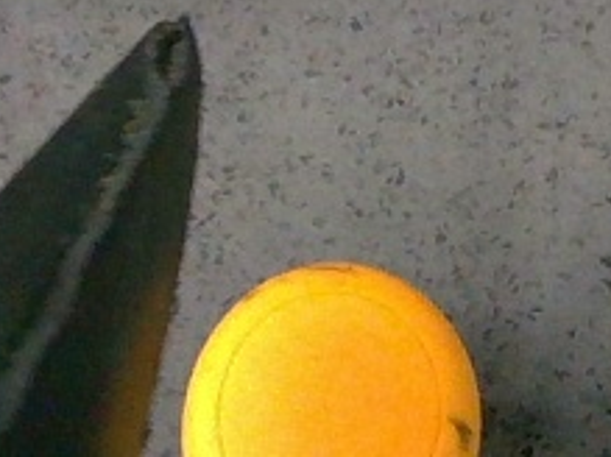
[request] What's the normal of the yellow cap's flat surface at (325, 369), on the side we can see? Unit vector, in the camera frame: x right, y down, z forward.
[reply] (-0.08, -0.37, -0.93)
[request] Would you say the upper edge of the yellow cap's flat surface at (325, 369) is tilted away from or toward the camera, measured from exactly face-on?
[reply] Away
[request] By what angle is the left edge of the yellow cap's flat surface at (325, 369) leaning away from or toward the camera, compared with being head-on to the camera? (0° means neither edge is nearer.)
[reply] Away by 4 degrees
